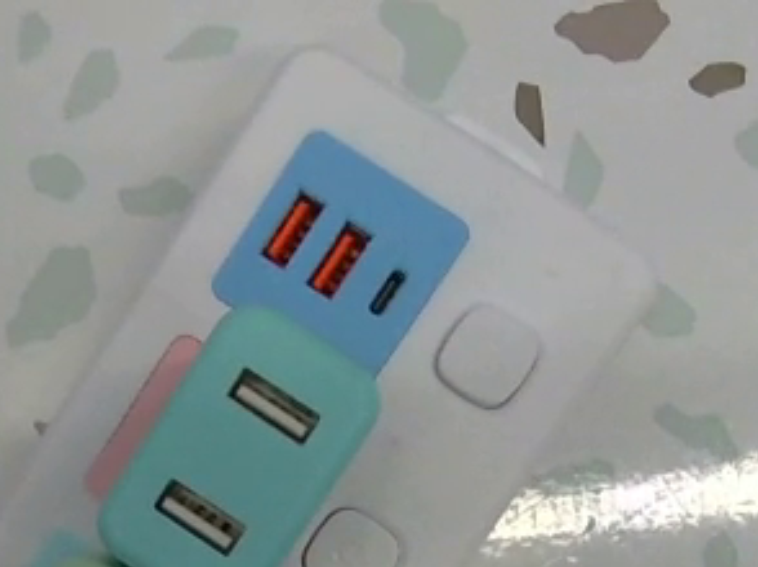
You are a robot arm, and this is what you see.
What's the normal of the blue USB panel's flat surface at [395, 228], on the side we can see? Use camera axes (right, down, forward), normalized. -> (0.06, -0.24, -0.97)
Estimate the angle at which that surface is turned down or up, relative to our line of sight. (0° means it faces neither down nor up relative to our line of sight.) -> 17 deg up
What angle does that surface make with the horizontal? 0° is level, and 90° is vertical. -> 2 deg
